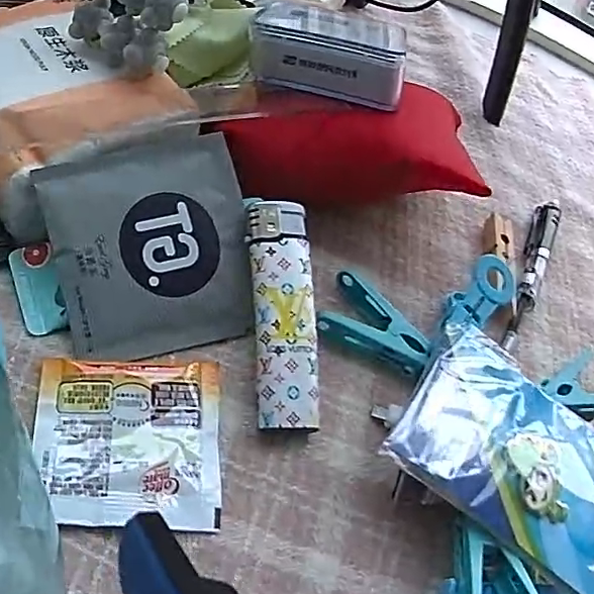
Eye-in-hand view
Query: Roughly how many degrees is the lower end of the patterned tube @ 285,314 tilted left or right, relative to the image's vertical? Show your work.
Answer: Ends: lower 289,430; upper 273,198
Result: Right by 4 degrees.
